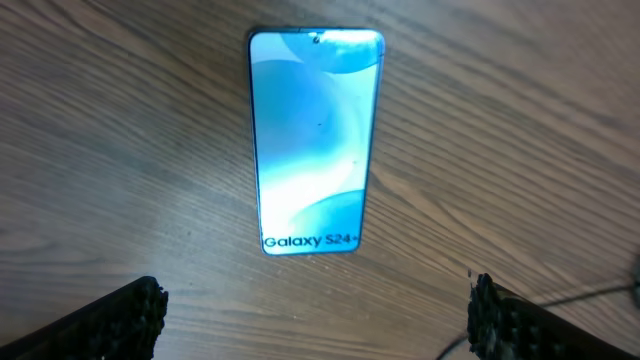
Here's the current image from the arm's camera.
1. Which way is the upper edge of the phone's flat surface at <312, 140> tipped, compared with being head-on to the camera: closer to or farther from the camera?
Closer
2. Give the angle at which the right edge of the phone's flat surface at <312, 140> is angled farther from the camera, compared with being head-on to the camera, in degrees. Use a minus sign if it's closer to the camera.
4
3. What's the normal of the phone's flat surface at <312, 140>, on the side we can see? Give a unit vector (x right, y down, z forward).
[0.09, 0.49, -0.87]
